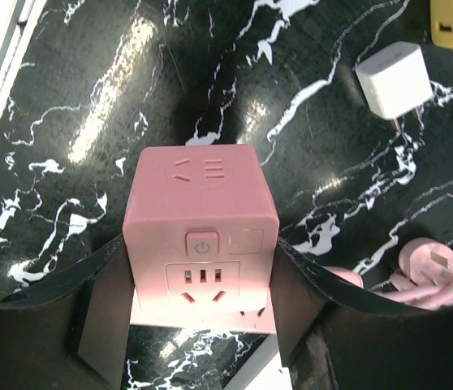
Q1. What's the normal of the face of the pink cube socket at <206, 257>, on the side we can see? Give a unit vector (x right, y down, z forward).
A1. x=0.10, y=0.51, z=-0.85

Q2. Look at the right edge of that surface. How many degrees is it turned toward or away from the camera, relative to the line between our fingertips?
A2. Away by 3 degrees

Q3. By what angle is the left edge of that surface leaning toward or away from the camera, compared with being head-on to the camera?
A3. Toward by 3 degrees

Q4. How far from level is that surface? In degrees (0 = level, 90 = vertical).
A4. 1 degree

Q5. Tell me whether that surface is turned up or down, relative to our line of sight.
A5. Down

